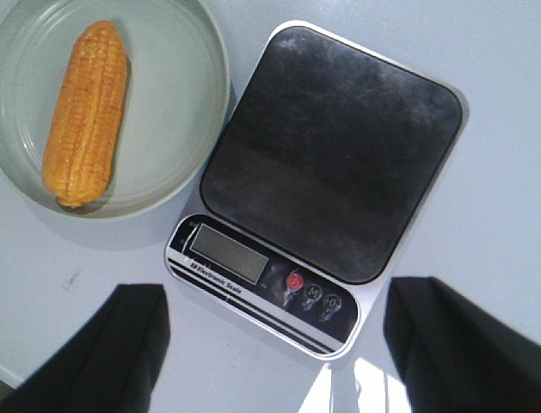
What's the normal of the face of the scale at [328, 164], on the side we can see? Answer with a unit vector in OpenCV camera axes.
[-0.12, -0.02, -0.99]
